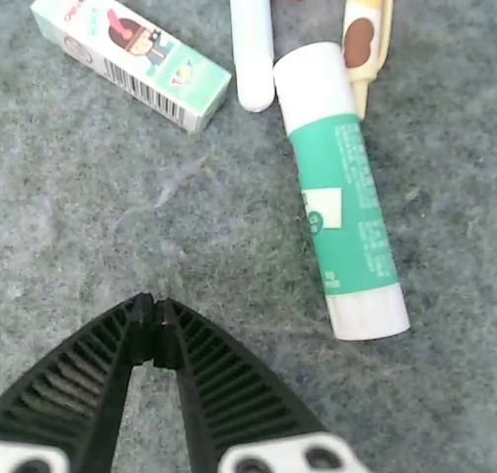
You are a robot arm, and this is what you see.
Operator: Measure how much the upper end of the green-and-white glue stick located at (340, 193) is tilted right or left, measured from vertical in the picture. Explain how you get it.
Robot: Ends: upper (302, 47); lower (379, 338)
Result: 15 degrees left
